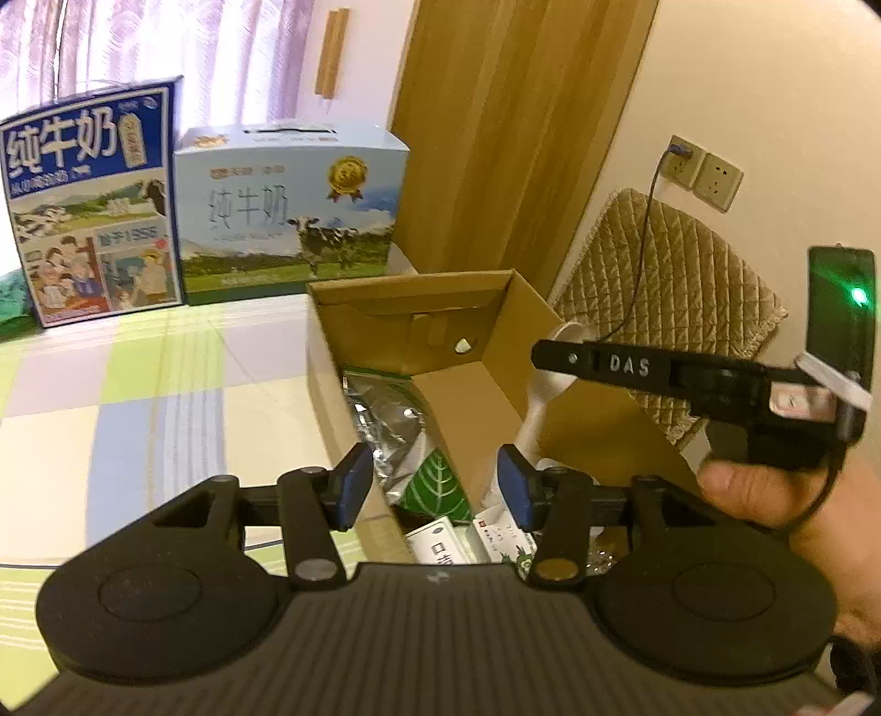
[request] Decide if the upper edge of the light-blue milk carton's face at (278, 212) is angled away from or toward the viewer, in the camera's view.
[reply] Toward.
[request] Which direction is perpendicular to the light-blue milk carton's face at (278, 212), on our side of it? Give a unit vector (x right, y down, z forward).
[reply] (0.41, 0.66, -0.62)
